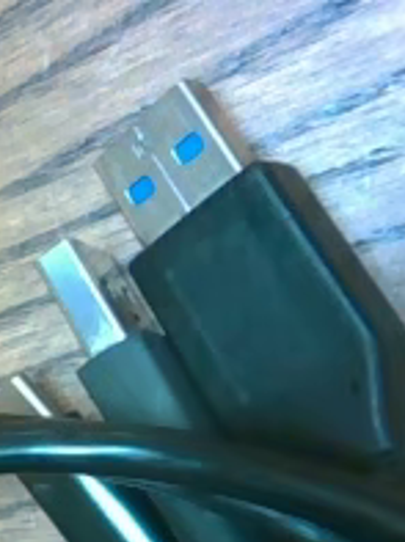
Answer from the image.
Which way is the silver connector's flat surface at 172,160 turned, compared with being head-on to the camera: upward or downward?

Up.

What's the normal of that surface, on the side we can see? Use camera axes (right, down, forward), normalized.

(-0.24, -0.19, -0.95)

